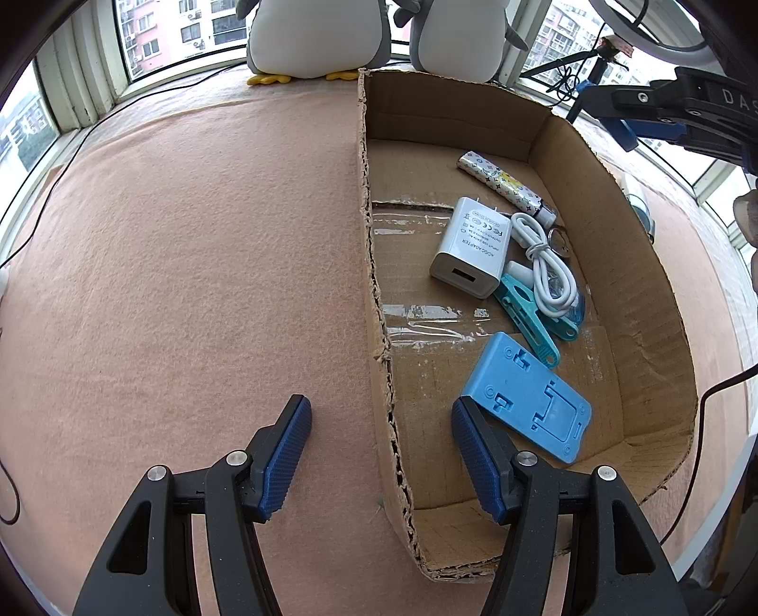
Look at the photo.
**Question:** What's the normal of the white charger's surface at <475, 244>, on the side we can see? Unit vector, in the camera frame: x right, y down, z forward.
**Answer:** x=0.12, y=-0.41, z=-0.90

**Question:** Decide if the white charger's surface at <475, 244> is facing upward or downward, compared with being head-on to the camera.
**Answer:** upward

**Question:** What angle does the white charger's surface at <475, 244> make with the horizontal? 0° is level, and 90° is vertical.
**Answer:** 1 degree

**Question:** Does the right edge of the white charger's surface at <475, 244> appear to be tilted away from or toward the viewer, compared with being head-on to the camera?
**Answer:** away from the viewer

